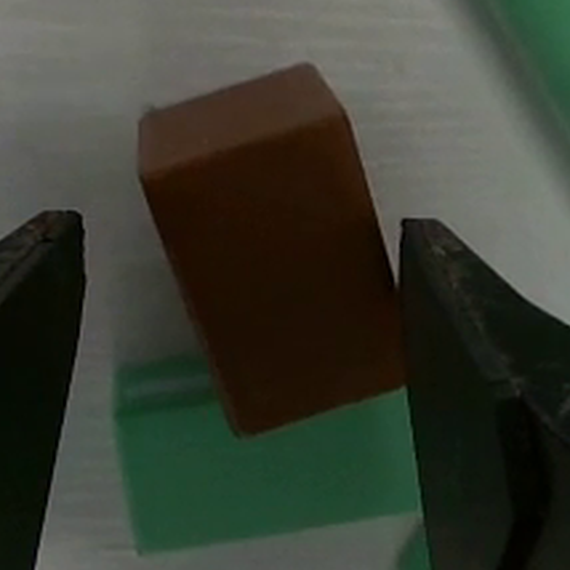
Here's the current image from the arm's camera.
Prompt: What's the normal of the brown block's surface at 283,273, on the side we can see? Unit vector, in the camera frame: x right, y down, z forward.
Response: (0.14, 0.47, -0.87)

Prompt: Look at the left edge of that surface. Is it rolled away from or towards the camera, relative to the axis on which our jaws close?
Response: towards

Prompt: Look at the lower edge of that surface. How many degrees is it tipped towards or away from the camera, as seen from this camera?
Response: away by 28°

